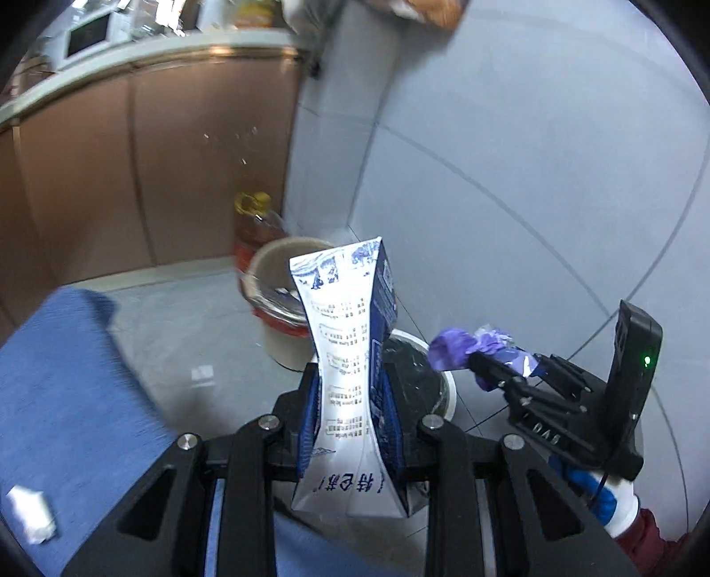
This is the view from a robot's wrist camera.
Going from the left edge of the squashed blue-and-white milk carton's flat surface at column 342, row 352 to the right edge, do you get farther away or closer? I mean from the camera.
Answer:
Closer
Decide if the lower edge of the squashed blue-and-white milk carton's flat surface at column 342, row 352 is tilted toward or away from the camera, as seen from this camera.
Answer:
Toward
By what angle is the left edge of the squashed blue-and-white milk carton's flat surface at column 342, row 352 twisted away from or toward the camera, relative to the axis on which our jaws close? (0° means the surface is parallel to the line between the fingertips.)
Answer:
15 deg away
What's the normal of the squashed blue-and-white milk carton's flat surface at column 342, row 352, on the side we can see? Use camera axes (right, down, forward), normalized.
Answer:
[-0.24, -0.56, -0.79]
